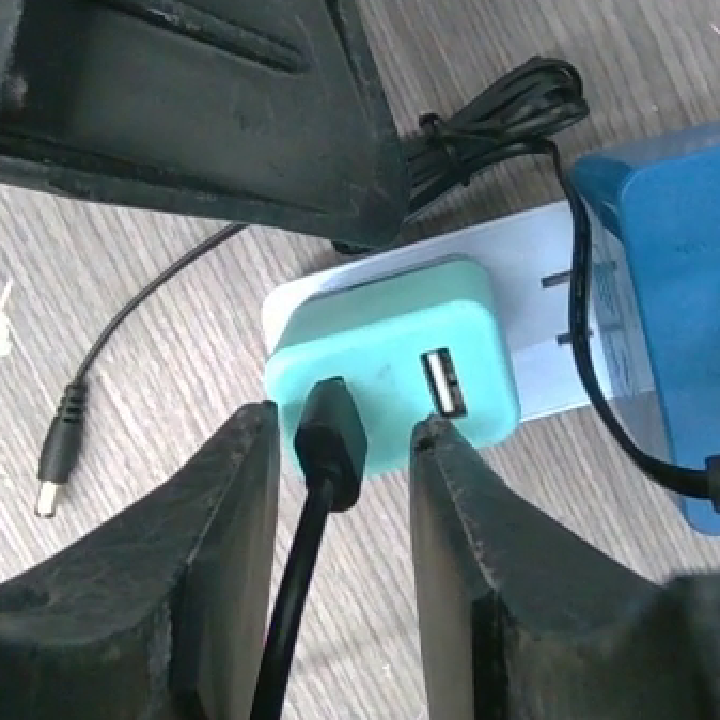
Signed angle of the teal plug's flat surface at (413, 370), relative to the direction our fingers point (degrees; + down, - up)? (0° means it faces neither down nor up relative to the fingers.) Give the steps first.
Normal (right, down, forward): (-0.10, 0.13, -0.99)
Fingers: (0.00, -0.79, 0.61)
Result: -45
